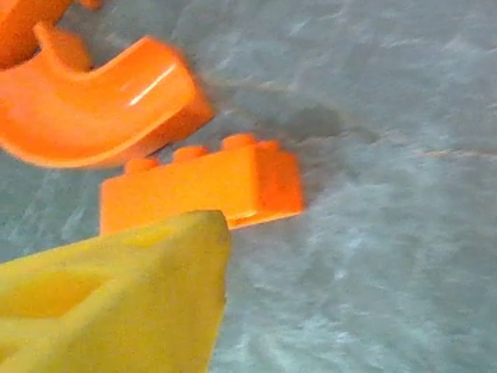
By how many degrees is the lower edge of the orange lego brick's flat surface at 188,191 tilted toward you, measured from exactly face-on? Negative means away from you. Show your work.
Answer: Normal (right, down, forward): [-0.48, -0.08, -0.87]
Result: 6
